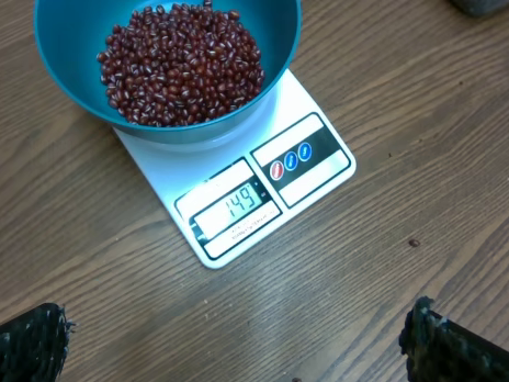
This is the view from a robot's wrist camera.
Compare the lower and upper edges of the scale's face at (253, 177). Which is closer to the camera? lower
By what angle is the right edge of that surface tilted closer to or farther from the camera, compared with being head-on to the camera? 8 degrees farther
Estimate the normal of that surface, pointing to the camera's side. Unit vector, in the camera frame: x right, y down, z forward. (0.13, -0.18, -0.98)
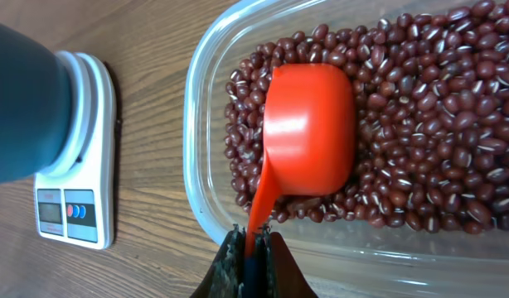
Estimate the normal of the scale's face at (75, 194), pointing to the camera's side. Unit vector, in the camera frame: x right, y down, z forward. (-0.54, 0.02, -0.84)
